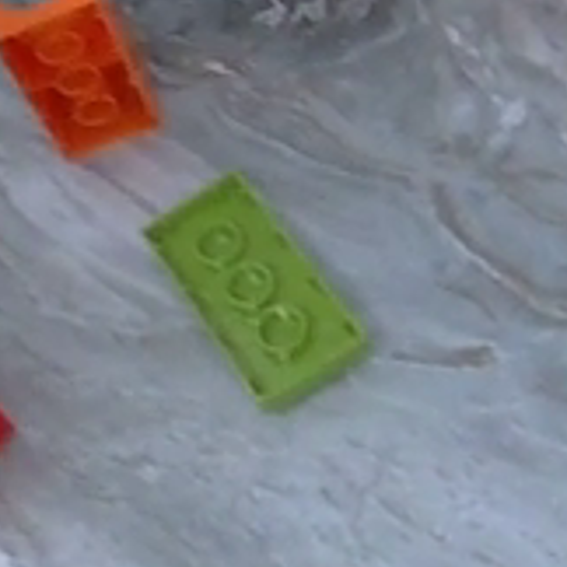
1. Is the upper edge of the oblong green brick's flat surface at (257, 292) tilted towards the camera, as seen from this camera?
No
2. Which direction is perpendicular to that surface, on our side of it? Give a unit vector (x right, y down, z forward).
(-0.25, -0.42, -0.87)
